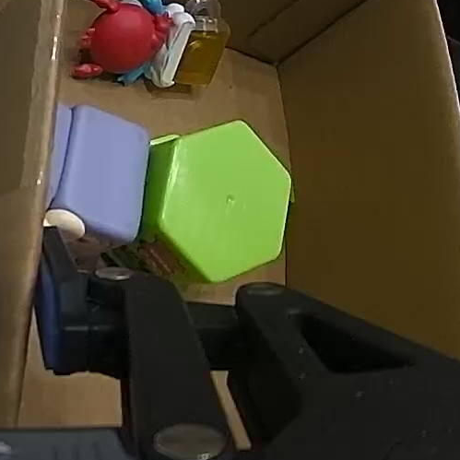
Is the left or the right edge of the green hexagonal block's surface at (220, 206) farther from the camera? Right.
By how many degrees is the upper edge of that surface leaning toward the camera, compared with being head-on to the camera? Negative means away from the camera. -7
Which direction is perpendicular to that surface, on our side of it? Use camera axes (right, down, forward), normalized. x=0.55, y=-0.07, z=-0.83
